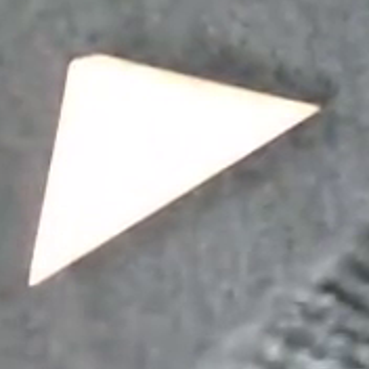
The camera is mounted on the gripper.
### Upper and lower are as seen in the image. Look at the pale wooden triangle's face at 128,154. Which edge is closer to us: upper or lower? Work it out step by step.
Normal (right, down, forward): (-0.39, 0.22, -0.89)
Result: Upper

